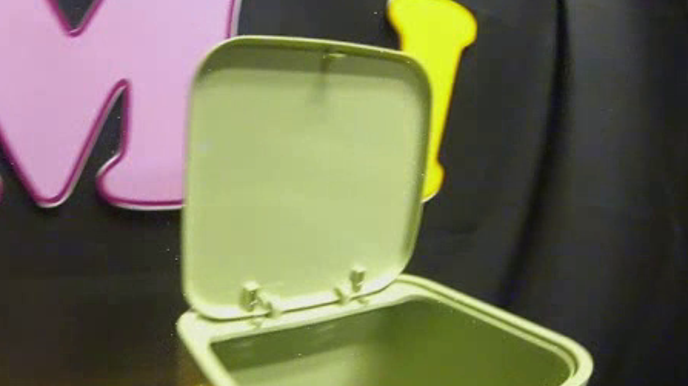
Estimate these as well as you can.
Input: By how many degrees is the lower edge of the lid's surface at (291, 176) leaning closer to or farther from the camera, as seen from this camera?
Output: 11 degrees farther
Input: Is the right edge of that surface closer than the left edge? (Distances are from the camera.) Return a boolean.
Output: false
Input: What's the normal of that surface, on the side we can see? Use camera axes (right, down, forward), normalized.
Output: [0.58, 0.20, -0.79]
